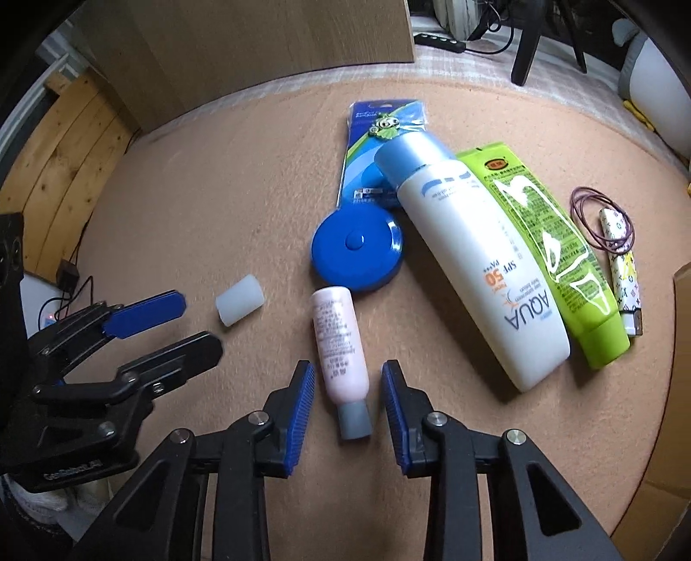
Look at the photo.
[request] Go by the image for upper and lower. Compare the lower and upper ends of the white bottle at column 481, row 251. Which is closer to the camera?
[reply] Lower.
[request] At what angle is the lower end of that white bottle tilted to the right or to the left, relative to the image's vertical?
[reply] 32 deg right.
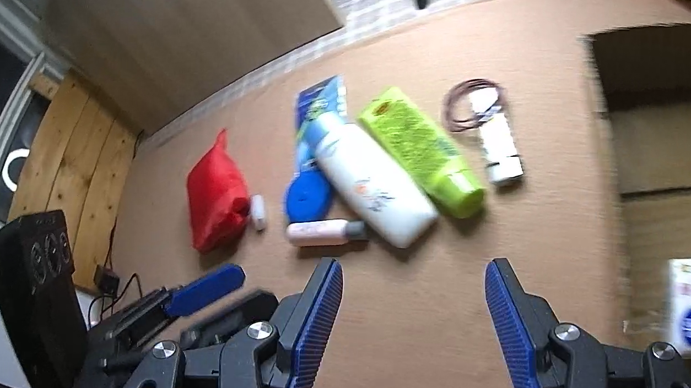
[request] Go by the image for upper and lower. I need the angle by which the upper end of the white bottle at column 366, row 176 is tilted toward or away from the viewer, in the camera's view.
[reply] 36 deg away.
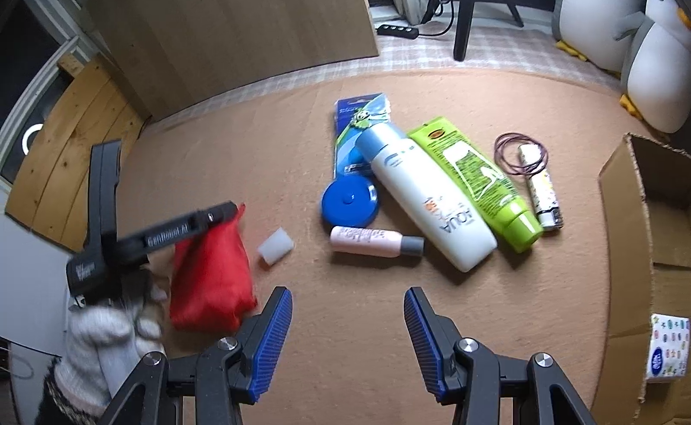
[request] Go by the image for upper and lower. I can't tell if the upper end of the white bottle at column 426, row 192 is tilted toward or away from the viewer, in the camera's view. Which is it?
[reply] Away.
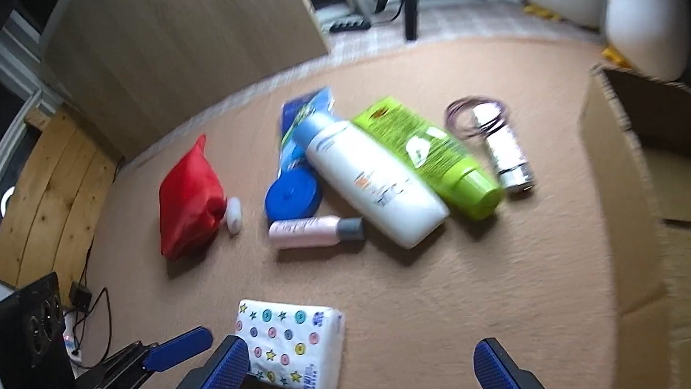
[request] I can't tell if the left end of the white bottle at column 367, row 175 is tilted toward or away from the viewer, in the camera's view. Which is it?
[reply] Away.
